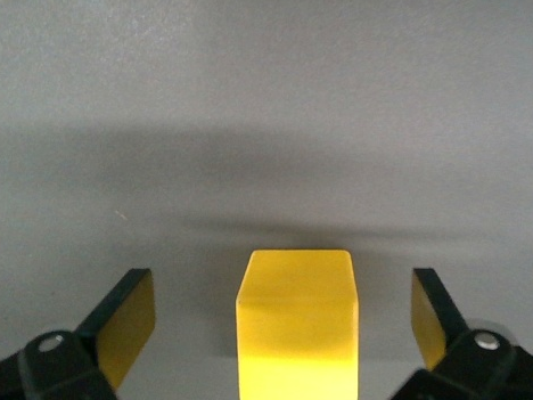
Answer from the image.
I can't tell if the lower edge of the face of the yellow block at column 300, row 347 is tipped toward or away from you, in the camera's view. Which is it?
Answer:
away from me
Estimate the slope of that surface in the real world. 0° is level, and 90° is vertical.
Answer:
4 degrees
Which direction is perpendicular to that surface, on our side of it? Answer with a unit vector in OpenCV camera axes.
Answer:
(-0.06, 0.22, -0.97)
